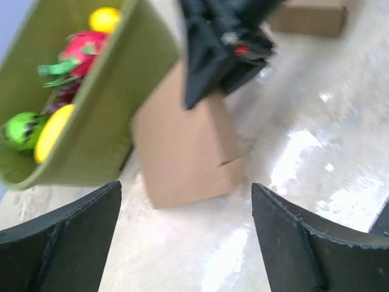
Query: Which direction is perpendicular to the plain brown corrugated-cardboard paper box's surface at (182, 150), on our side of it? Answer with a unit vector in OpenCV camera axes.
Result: x=-0.79, y=0.12, z=-0.60
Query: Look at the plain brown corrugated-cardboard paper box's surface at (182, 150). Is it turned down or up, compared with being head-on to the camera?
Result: Down
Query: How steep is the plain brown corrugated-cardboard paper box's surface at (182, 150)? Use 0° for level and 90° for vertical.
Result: 33°
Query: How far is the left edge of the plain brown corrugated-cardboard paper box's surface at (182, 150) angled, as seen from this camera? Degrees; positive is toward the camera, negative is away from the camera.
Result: -56
